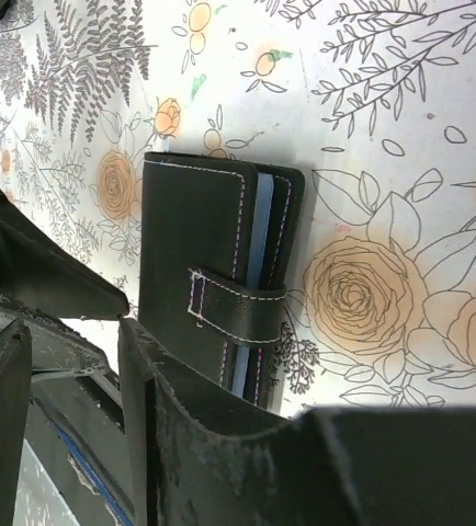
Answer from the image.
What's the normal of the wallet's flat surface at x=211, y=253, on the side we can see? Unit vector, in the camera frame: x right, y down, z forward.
x=-0.73, y=0.12, z=-0.67

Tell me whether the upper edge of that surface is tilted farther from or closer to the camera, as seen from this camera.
closer

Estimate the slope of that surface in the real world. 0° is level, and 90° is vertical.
4°

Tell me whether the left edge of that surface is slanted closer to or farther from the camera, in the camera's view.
farther

